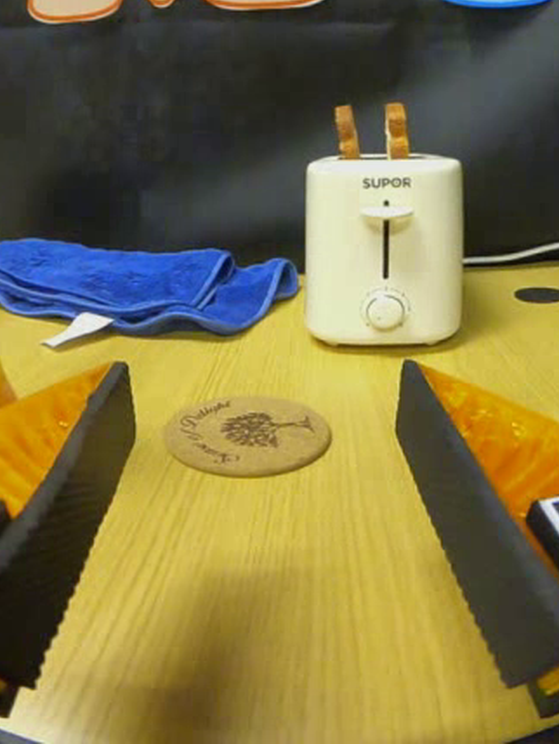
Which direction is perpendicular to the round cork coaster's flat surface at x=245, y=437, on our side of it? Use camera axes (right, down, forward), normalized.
[-0.03, -0.87, -0.49]
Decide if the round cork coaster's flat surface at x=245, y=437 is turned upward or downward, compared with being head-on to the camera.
Up.
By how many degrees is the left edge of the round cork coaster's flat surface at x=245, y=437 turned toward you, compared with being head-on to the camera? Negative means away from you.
-5
